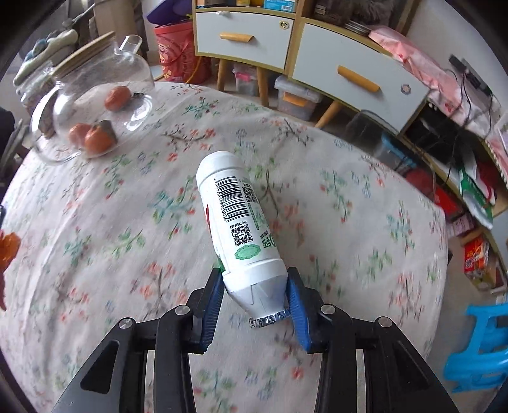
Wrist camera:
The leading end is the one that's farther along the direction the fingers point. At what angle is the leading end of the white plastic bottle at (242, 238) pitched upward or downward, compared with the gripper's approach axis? 56 degrees upward
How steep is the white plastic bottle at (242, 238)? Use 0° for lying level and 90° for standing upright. 0 degrees
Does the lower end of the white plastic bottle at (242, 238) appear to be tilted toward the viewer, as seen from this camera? yes
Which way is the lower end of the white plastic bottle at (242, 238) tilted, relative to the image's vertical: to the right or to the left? to the right
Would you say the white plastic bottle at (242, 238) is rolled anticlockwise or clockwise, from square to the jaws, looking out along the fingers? anticlockwise
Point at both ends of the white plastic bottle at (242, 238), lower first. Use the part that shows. (270, 324) and (216, 151)
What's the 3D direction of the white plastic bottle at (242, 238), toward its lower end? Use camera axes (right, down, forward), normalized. [0.30, 0.87, -0.39]
